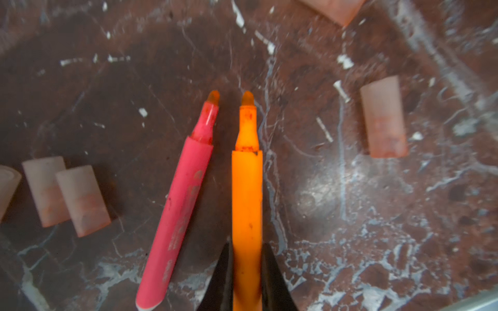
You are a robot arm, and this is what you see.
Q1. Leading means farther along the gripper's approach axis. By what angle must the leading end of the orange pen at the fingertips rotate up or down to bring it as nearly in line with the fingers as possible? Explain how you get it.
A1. Ends: upper (247,91); lower (247,310)
Axis, lower to upper (right, down, forward): (0.00, -1.00, 0.02)
Fingers: (-0.02, -0.45, 0.89)
Result: turn it down by 62 degrees

